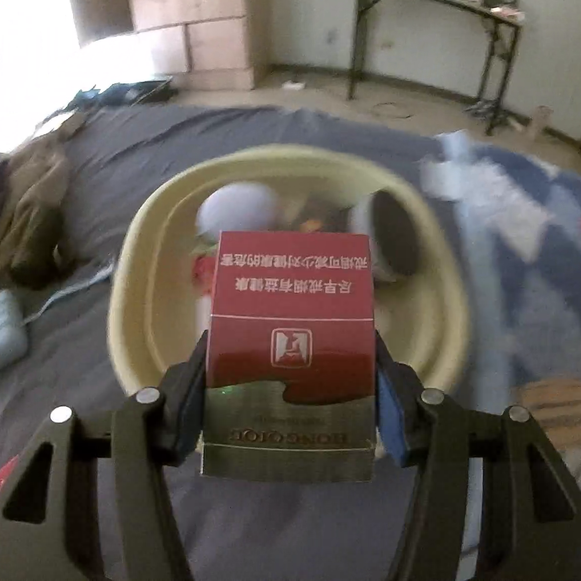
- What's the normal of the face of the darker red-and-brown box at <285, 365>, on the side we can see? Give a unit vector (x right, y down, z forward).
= x=0.02, y=-0.28, z=-0.96
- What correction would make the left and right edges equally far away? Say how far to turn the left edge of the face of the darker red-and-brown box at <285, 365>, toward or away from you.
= 0 deg
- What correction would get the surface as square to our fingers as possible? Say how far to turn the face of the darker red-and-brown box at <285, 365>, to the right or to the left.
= turn it 1 deg left
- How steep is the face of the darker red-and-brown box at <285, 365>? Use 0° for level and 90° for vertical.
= 13 deg
